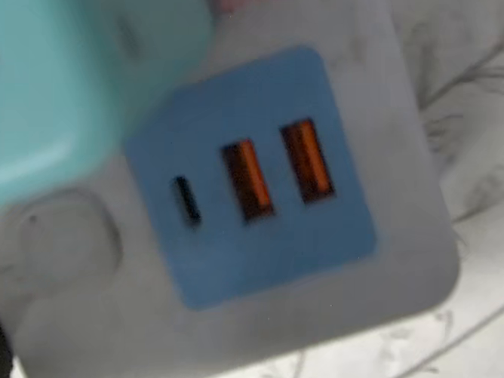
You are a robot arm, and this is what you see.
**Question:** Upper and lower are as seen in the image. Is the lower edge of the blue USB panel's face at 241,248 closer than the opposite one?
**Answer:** no

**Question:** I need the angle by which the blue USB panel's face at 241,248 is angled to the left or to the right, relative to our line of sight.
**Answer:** left by 5 deg

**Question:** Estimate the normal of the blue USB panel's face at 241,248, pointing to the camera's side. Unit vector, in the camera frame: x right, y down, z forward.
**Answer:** x=-0.05, y=0.40, z=-0.91

